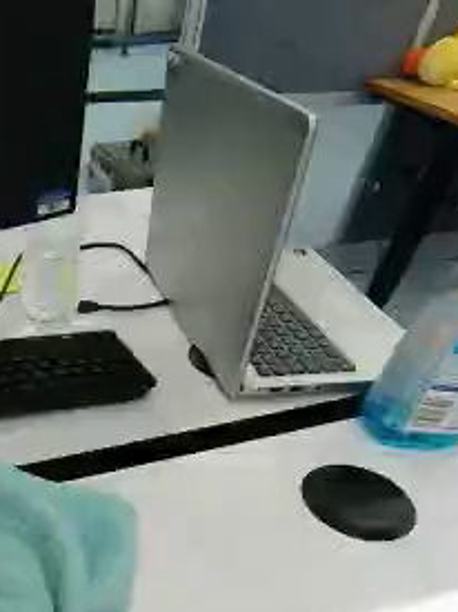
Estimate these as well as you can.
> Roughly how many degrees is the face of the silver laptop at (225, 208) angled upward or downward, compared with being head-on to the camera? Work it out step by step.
Normal (right, down, forward): [-0.90, 0.04, -0.43]
Result: 2 deg down
